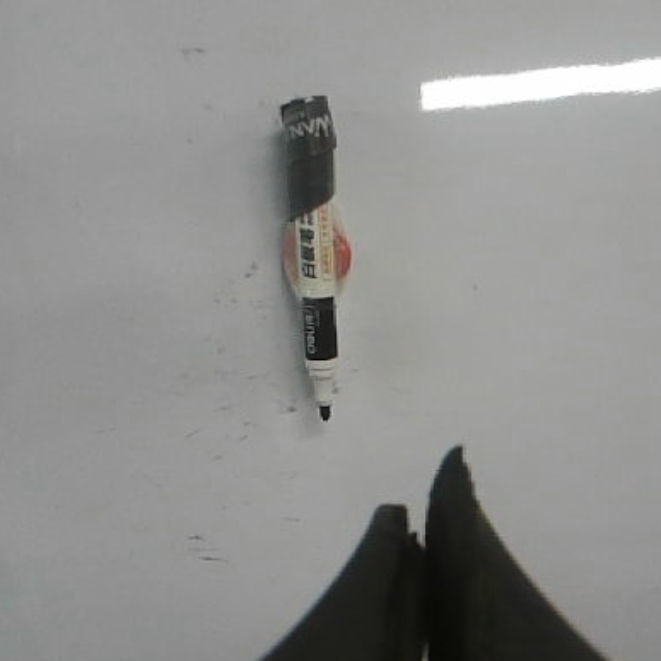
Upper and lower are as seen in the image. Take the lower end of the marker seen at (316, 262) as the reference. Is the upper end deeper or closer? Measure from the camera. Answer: Closer
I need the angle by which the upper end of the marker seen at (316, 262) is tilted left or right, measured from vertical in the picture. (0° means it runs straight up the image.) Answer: Left by 3 degrees
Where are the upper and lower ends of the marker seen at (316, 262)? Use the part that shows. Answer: (307, 96) and (324, 419)
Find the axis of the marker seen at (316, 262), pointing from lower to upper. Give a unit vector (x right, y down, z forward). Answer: (-0.04, -0.96, -0.28)
